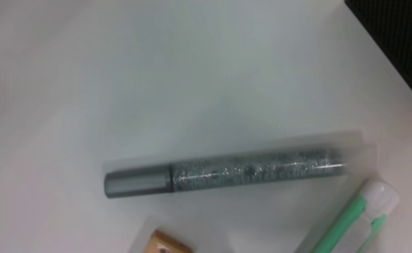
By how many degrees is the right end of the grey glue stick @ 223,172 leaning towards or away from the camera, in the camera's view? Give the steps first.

Ends: right 344,159; left 104,186
Axis, left to right (right, down, forward): (0.99, -0.12, -0.05)
Result: towards by 1°

